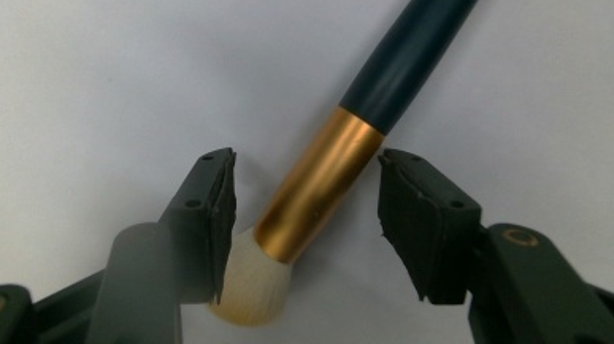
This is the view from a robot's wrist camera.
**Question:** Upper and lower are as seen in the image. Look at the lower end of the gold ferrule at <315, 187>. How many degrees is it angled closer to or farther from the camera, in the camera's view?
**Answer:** 8 degrees farther

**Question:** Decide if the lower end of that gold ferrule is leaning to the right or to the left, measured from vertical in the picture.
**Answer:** Left

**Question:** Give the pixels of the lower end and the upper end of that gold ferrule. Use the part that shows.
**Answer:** <268, 255> and <362, 120>

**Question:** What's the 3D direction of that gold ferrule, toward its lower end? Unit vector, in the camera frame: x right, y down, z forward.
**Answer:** (-0.57, 0.82, 0.12)

